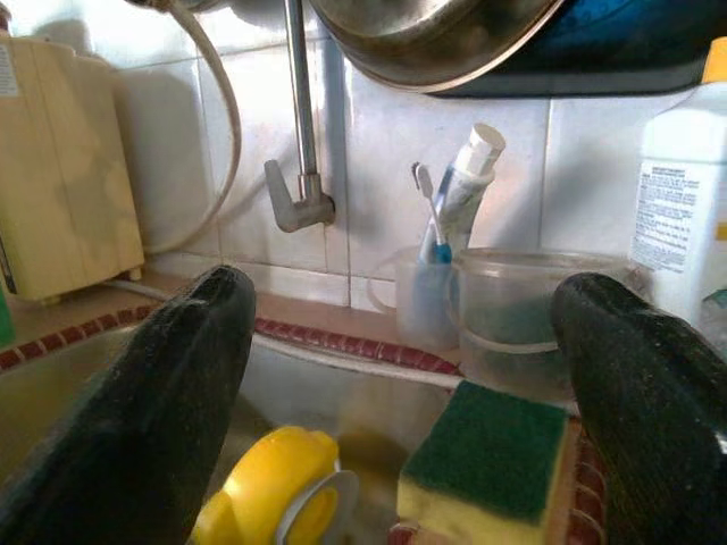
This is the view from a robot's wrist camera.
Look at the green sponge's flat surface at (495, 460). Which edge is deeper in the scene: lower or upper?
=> the upper edge
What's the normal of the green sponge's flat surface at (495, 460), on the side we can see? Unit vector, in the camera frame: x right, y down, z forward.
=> (-0.08, -0.93, -0.36)
